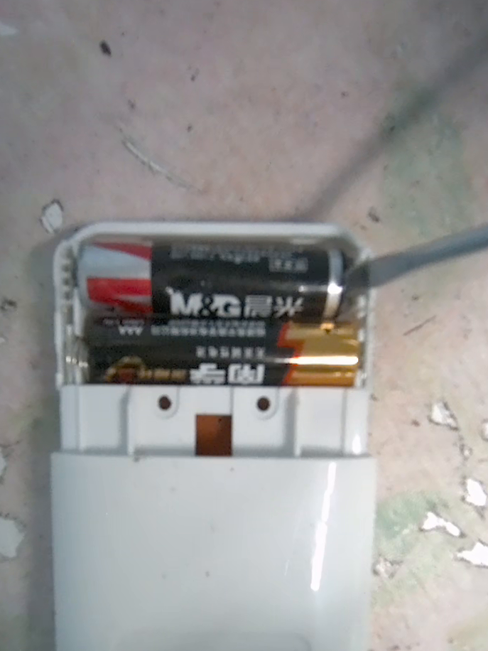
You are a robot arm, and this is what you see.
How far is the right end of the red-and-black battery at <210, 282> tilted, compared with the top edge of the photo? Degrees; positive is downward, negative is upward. 4
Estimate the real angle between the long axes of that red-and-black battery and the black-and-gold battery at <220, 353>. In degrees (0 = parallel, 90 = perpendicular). 2°.
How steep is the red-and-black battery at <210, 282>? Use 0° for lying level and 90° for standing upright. 0°.
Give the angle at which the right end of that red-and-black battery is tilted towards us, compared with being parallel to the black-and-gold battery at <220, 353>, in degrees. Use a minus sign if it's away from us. 1
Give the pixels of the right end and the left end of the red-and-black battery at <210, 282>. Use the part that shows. <342, 291> and <77, 273>
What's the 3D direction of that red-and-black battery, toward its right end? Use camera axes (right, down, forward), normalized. [0.99, 0.07, 0.08]
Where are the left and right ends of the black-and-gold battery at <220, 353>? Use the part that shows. <80, 349> and <361, 357>
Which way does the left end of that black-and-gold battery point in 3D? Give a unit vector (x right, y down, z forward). [-0.99, -0.04, -0.10]
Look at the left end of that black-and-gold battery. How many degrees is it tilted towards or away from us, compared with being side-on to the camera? 3° towards.
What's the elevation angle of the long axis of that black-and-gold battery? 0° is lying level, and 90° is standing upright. 1°.
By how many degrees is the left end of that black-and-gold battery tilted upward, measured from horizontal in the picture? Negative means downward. 2
